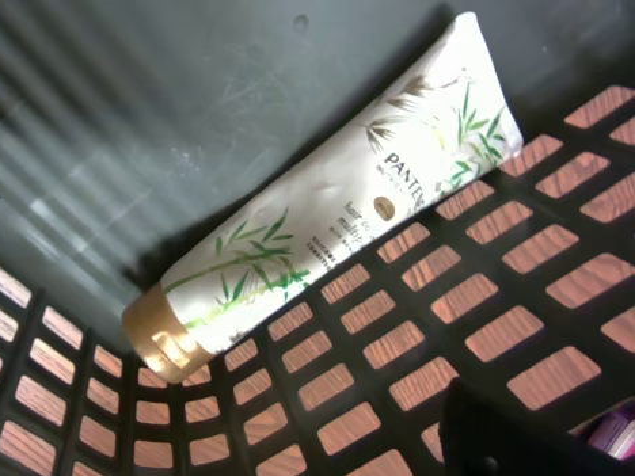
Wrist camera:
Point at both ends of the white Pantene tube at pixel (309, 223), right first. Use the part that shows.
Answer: (520, 66) and (137, 350)
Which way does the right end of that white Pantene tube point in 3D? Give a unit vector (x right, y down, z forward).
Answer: (0.79, -0.60, 0.11)
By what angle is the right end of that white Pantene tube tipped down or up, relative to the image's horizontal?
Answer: 37° up
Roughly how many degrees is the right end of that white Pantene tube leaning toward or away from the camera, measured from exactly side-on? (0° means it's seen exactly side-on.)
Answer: 8° away
